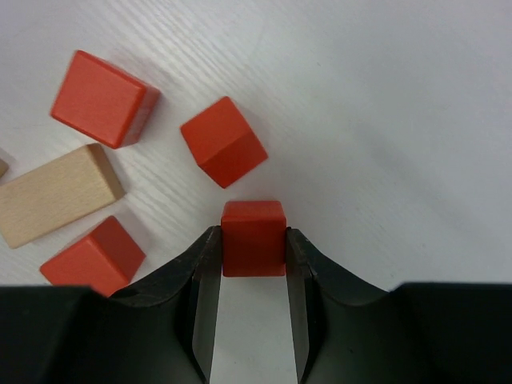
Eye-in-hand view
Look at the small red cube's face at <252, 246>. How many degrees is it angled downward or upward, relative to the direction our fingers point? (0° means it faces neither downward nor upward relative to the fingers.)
33° upward
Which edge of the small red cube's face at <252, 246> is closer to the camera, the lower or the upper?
The upper edge
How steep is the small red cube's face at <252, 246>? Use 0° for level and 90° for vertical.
5°
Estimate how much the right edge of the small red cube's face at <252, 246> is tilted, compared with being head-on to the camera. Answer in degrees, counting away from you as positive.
1
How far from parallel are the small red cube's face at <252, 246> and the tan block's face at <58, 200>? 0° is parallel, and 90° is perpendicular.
4°
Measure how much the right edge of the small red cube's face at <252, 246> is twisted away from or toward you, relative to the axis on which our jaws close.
2° away from me
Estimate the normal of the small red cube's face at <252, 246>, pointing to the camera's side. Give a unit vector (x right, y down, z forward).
x=0.02, y=0.28, z=-0.96
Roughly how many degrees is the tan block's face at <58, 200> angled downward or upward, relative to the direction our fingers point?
36° upward
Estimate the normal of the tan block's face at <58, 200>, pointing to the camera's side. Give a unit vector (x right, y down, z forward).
x=0.07, y=0.23, z=-0.97
